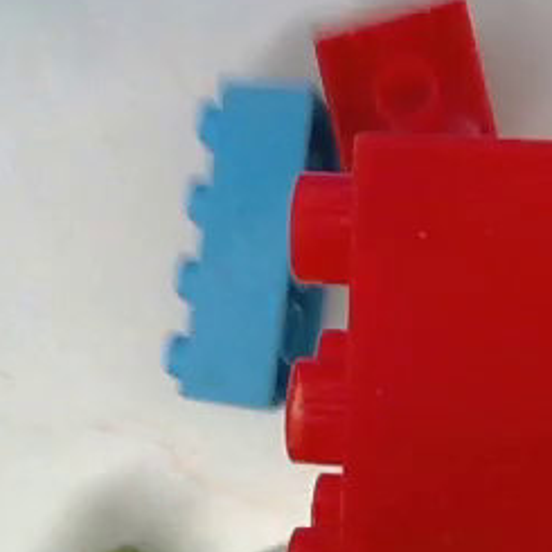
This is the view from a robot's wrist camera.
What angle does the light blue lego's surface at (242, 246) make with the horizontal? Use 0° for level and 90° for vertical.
2 degrees
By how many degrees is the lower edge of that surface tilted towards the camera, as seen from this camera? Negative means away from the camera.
9
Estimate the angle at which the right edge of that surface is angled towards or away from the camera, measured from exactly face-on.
Towards the camera by 22 degrees
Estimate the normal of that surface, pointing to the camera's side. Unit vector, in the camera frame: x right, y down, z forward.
(-0.33, -0.11, -0.94)
